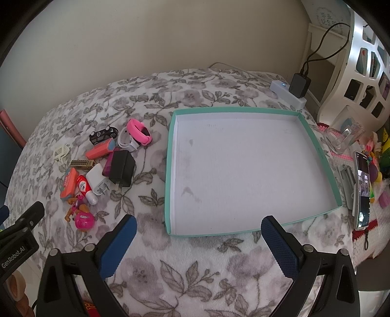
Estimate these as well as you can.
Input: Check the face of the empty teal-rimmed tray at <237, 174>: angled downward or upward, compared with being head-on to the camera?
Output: Upward
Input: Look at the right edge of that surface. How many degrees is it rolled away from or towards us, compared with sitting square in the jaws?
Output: Towards us by 3°
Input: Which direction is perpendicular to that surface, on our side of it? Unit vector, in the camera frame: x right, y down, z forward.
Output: x=-0.07, y=-0.56, z=-0.83
